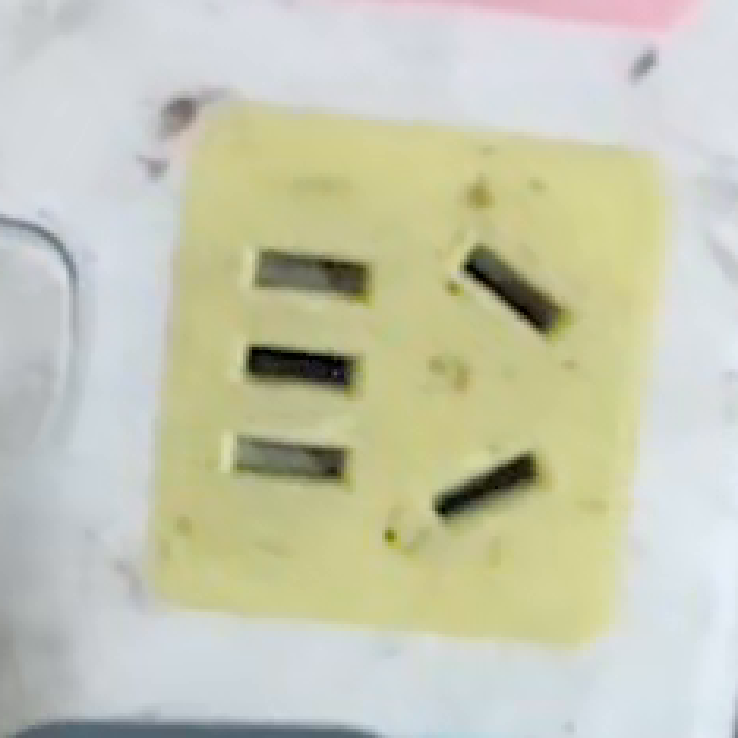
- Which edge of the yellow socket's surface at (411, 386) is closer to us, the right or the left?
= left
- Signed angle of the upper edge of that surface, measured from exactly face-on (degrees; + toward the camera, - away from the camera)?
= 14
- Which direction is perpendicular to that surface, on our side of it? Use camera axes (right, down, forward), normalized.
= [0.12, 0.24, -0.96]
